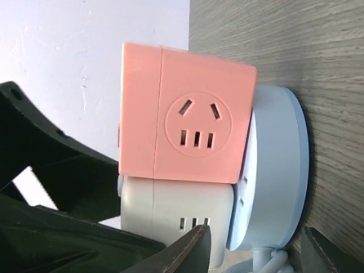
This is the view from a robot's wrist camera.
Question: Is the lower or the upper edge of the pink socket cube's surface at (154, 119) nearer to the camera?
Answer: upper

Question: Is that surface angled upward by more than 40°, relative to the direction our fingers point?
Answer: no

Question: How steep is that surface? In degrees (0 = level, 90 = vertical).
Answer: 85°

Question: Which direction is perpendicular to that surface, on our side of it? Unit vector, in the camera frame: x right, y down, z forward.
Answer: (0.03, 0.22, -0.98)

